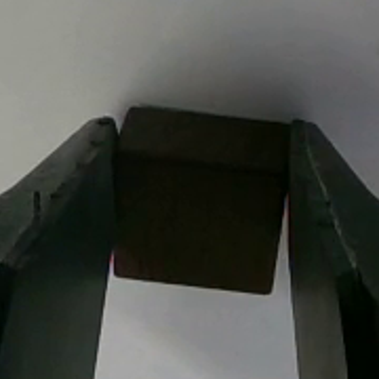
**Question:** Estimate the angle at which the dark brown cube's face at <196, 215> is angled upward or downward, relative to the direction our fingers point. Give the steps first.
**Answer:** Normal (right, down, forward): (-0.11, 0.66, -0.74)
Fingers: (0.04, -0.87, 0.49)
Result: Up by 19°.

